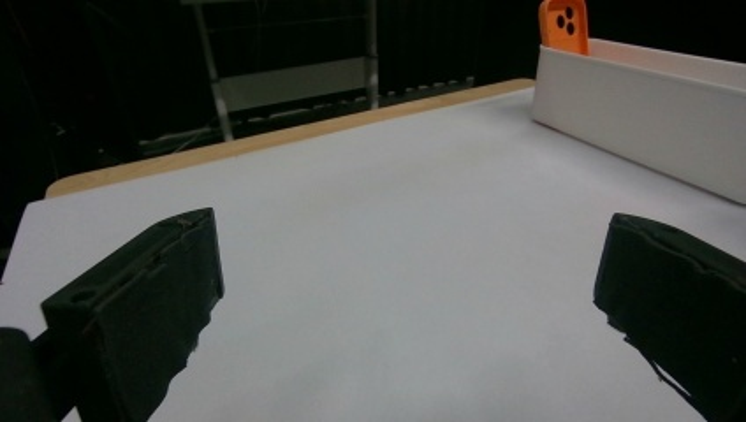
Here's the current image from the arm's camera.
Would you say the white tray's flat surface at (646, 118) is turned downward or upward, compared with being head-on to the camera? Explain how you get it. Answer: Normal (right, down, forward): x=-0.86, y=0.34, z=-0.38
Result: Down.
